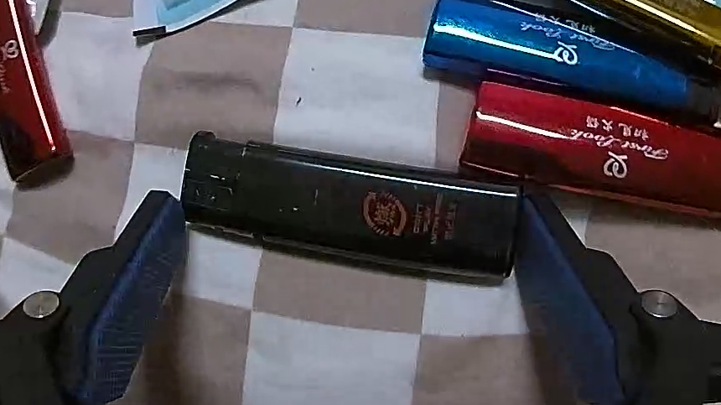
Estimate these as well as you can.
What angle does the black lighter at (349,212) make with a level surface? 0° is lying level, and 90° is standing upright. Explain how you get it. Ends: right (518,239); left (181,174)
Axis, left to right (right, down, forward): (0.97, 0.18, -0.15)
Up: (-0.13, -0.08, -0.99)
Result: 0°.
